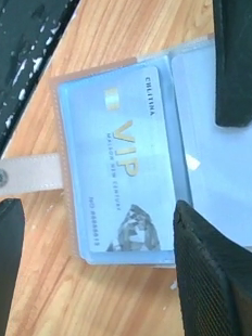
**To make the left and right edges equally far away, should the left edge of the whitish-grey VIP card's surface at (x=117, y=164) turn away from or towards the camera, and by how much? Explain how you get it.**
Normal (right, down, forward): [-0.52, 0.04, -0.85]
Result: turn it towards the camera by 32 degrees

